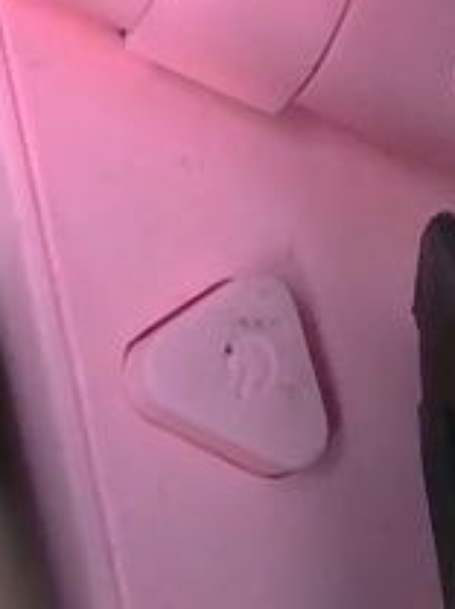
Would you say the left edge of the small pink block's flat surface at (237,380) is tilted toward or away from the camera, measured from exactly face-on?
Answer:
Toward
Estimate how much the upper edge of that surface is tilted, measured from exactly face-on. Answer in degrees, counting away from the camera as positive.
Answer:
7
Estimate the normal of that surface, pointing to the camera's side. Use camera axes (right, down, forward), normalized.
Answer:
[0.38, -0.17, -0.91]
